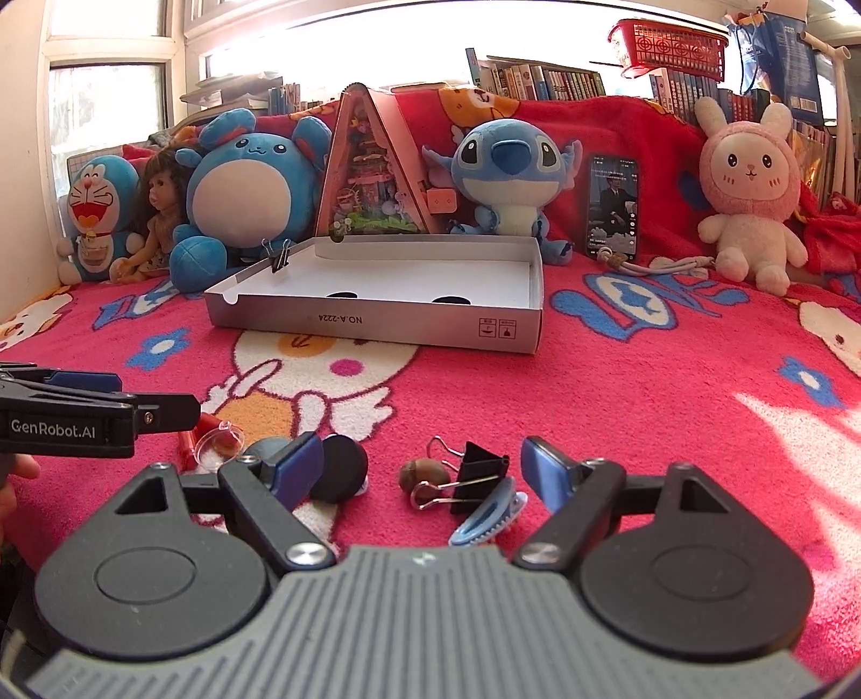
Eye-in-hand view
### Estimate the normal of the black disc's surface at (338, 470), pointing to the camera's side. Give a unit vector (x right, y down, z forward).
(-0.36, -0.57, -0.74)

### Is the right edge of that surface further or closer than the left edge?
closer

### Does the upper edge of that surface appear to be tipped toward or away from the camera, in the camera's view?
away

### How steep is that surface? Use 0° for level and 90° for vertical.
29°

